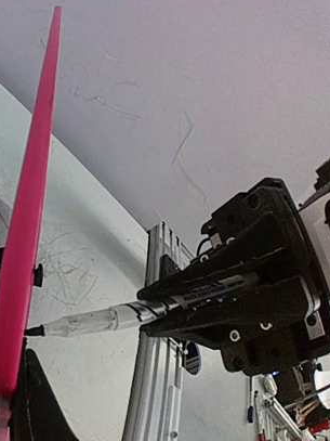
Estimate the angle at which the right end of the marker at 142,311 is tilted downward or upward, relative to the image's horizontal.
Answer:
upward by 15°
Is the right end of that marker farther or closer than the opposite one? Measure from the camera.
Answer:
farther
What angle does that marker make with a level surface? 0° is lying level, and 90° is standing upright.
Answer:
34°
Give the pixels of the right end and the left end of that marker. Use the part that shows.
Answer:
257,276 and 25,336
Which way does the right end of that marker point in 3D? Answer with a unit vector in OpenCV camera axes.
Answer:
x=0.83, y=-0.13, z=0.54
